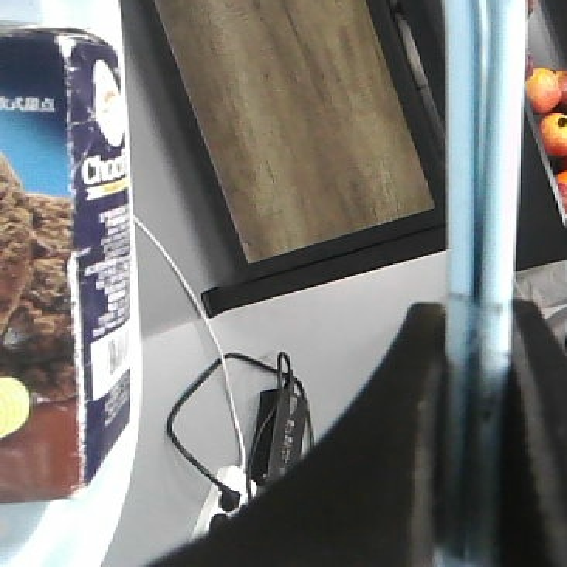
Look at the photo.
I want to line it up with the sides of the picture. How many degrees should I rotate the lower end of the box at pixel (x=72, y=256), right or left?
turn it 1° left
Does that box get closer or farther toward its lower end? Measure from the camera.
farther
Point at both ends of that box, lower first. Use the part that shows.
(x=78, y=493) and (x=67, y=30)
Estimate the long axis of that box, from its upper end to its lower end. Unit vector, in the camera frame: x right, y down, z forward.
x=0.02, y=0.97, z=0.25
